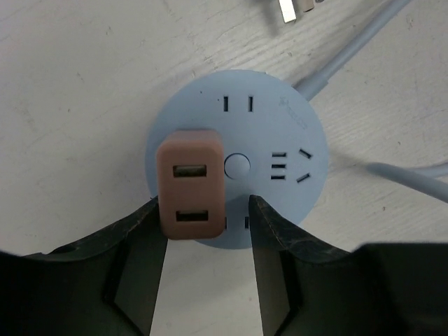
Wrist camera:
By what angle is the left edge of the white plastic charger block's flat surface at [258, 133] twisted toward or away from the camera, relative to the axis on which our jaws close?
toward by 2°
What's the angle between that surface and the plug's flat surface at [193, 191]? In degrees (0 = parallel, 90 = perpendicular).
1°
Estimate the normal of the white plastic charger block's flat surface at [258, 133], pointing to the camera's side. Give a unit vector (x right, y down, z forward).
(0.03, 0.23, -0.97)
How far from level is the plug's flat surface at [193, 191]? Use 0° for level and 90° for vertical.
1°
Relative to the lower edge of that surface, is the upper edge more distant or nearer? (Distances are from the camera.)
nearer
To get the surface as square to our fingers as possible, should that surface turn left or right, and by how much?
turn it left by 2°
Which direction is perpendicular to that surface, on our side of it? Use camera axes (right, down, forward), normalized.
(0.03, 0.21, -0.98)
